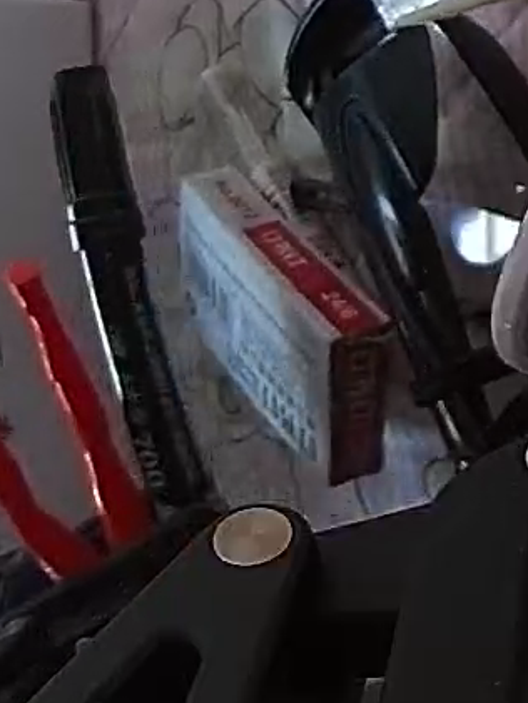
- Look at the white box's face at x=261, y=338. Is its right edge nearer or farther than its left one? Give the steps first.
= Normal (right, down, forward): x=-0.85, y=0.29, z=-0.45
Result: nearer
